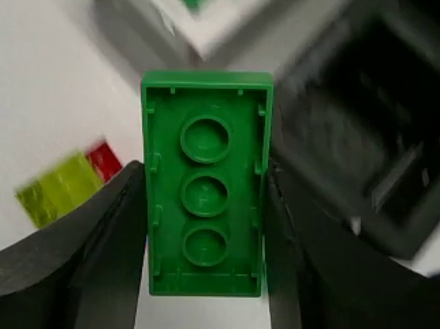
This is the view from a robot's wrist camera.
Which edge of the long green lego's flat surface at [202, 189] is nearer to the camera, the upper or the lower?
The upper edge
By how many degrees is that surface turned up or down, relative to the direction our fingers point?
36 deg up
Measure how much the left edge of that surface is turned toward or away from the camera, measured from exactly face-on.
0 deg
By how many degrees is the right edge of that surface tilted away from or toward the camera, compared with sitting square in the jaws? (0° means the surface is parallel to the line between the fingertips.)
3 deg away from the camera
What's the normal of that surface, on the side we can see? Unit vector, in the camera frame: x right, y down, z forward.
(0.04, 0.34, -0.94)
